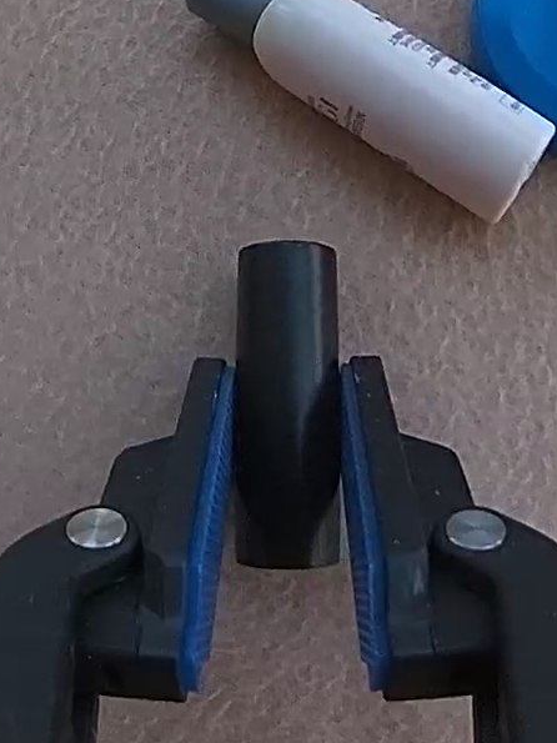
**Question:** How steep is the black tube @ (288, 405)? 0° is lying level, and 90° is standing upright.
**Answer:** 4 degrees

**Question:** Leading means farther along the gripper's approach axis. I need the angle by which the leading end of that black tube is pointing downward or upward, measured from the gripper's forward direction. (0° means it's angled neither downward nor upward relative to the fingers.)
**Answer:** Up by 60 degrees

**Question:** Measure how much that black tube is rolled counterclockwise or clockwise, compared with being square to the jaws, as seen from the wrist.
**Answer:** CCW by 1 degree

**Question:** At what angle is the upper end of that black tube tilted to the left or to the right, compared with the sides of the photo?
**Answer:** Left by 1 degree

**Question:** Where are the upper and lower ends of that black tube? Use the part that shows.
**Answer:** (286, 240) and (290, 570)

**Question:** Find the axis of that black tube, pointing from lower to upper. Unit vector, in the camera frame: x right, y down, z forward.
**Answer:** x=-0.01, y=-1.00, z=0.03

